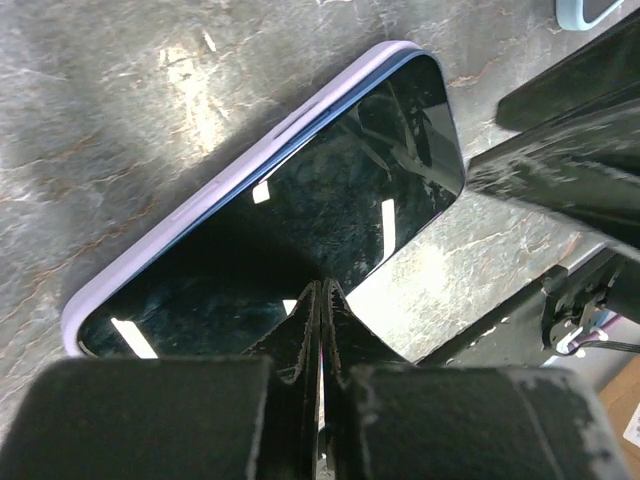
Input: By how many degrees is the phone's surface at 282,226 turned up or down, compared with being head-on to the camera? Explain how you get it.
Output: Normal (right, down, forward): x=0.50, y=0.43, z=-0.75
Result: down by 26 deg
